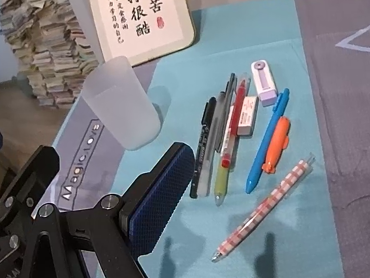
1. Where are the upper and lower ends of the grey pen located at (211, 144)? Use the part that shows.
(224, 92) and (201, 197)
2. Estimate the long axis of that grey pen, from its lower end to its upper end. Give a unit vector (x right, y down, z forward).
[0.27, -0.82, 0.51]
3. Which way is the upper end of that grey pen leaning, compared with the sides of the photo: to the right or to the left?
to the right
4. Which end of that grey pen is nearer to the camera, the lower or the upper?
the lower end
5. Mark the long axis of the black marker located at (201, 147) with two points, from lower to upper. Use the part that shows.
(193, 198) and (212, 96)
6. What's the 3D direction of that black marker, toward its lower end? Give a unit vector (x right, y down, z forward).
[-0.23, 0.84, -0.49]
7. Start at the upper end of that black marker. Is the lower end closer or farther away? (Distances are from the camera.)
closer
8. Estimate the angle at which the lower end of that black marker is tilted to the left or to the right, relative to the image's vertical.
11 degrees to the left
